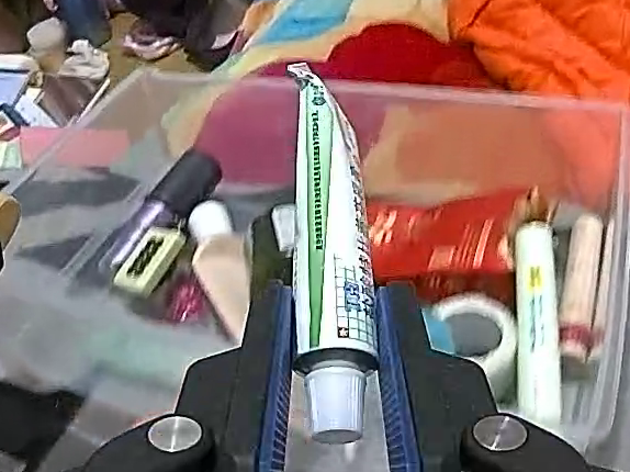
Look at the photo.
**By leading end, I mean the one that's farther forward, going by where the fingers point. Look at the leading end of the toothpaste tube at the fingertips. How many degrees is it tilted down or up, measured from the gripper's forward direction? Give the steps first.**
Ends: upper (318, 62); lower (345, 442)
Axis, lower to upper (right, down, forward): [-0.04, -0.79, 0.62]
Fingers: [0.01, -0.39, 0.92]
Result: Up by 29°.

